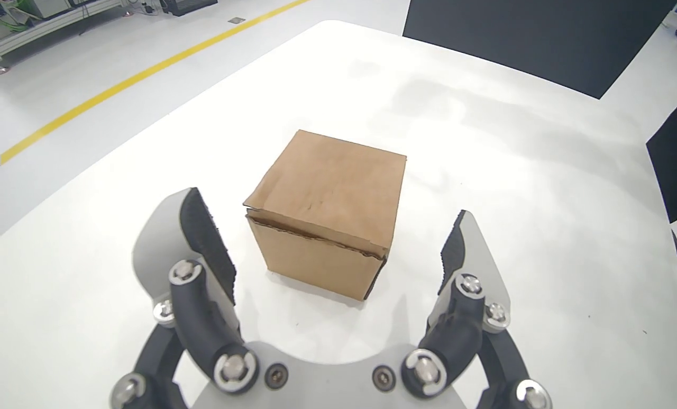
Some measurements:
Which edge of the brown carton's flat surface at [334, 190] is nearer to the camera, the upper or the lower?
Lower.

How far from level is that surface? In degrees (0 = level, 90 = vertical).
4 deg.

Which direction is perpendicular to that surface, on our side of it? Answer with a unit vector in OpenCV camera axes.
[0.08, -0.63, -0.77]

